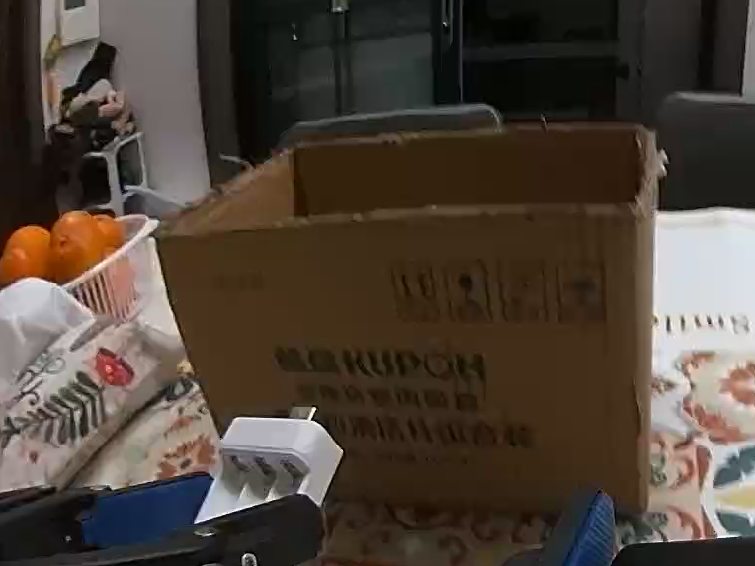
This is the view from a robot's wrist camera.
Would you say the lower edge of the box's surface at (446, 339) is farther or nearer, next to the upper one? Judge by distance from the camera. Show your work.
Normal (right, down, forward): x=-0.41, y=0.45, z=-0.80
Result: Farther
